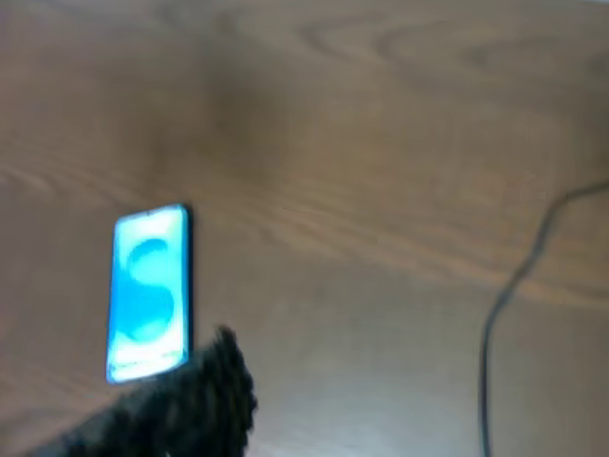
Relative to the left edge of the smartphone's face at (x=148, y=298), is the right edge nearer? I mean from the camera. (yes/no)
yes
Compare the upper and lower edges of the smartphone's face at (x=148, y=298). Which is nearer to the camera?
lower
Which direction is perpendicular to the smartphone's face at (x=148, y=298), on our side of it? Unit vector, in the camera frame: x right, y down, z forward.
(-0.41, -0.27, -0.87)
